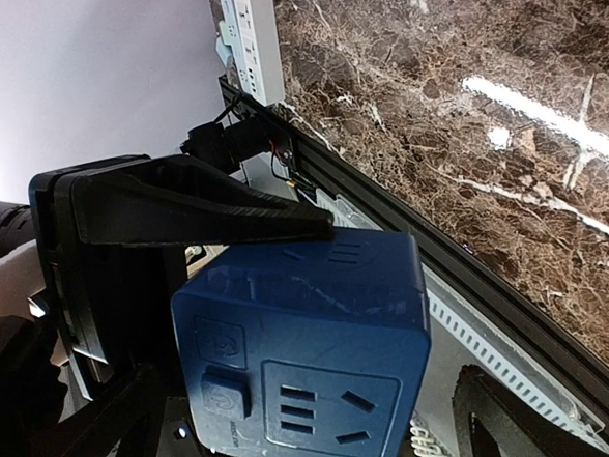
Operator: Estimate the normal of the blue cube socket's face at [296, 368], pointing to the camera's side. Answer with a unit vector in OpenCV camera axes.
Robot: [-0.24, 0.29, -0.93]
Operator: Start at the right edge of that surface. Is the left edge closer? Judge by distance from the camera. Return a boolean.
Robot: False
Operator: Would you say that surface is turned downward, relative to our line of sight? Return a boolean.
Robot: True
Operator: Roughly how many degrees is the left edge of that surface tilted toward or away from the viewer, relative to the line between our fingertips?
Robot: Away from the viewer by 13 degrees
